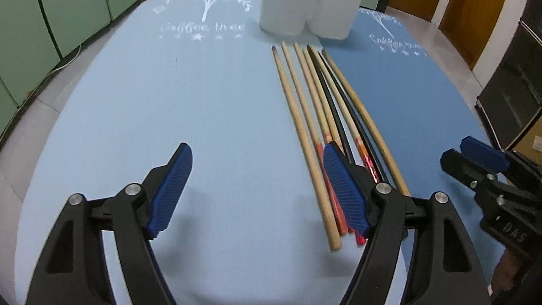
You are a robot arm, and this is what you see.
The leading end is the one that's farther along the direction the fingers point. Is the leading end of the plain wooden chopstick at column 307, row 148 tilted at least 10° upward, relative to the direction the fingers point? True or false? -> true
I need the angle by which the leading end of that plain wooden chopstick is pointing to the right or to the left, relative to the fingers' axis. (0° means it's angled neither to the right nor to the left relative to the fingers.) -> to the left by 9°
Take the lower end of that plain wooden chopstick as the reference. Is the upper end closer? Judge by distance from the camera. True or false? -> false
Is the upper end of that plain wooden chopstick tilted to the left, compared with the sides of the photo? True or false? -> true
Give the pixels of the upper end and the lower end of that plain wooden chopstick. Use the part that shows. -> column 271, row 46 and column 337, row 249
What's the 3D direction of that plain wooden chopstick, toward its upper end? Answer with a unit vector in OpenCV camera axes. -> x=-0.19, y=-0.86, z=0.47
